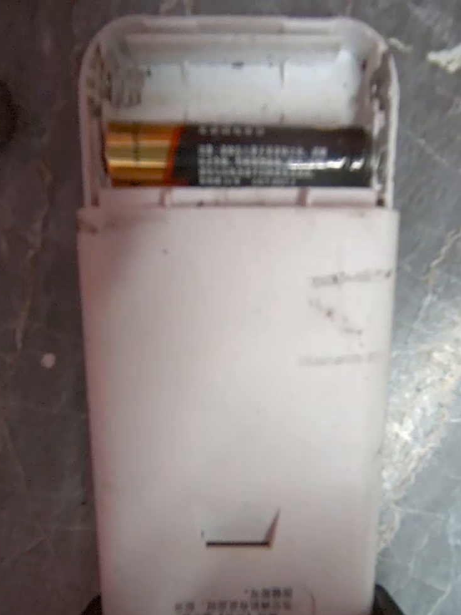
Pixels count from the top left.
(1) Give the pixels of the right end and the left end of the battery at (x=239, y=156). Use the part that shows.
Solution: (x=374, y=160) and (x=103, y=153)
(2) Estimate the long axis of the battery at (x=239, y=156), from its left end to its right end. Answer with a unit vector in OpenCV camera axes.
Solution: (1.00, 0.02, 0.00)
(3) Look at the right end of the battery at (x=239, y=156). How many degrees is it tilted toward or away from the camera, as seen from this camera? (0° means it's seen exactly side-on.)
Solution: Away by 1°
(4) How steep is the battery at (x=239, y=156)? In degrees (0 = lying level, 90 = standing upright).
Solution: 1°
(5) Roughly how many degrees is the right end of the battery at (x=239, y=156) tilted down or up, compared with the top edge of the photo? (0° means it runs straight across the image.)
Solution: Down by 2°
